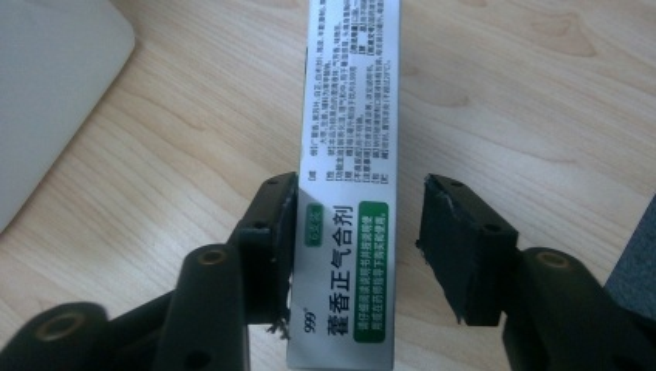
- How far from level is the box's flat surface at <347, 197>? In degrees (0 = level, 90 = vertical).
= 2 degrees
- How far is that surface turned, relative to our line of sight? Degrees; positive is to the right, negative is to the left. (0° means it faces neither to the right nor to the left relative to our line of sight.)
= -1
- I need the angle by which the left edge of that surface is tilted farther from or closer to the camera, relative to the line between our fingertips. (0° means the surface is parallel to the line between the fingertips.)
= 5 degrees farther
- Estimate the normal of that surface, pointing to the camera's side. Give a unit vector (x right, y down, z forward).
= (-0.08, -0.15, -0.99)
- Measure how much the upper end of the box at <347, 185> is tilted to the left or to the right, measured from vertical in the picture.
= 2 degrees right
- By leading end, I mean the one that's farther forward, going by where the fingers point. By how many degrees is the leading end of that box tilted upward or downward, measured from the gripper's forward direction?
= 64 degrees up
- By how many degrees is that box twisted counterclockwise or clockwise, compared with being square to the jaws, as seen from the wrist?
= 2 degrees CW
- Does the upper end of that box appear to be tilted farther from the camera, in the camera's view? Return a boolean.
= True
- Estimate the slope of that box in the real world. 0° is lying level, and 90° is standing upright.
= 1 degree
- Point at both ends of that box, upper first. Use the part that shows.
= <353, 0> and <341, 369>
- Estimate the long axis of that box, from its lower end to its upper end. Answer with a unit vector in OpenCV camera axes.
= (0.04, -0.99, 0.14)
